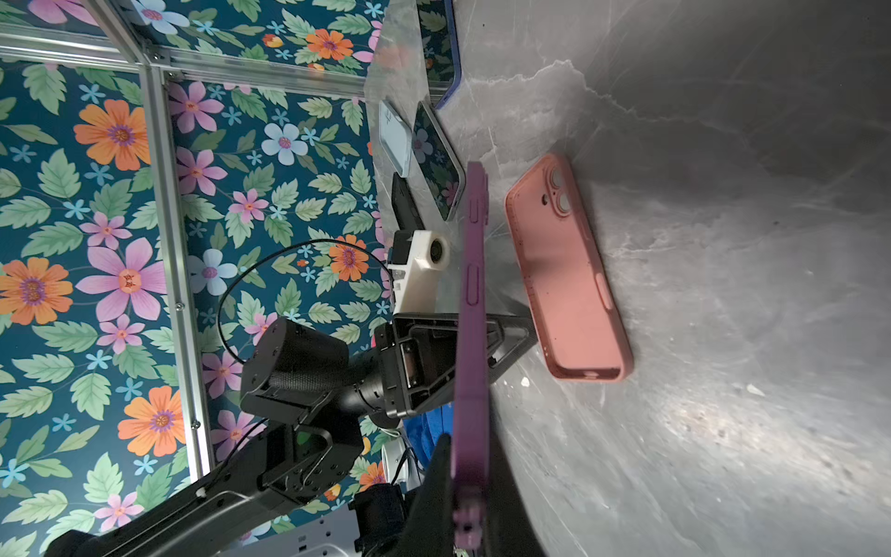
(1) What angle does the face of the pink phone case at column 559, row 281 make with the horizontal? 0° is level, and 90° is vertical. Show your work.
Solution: Normal (right, down, forward): x=-0.90, y=0.15, z=-0.41
Up: x=-0.90, y=0.13, z=-0.42
Result: 2°
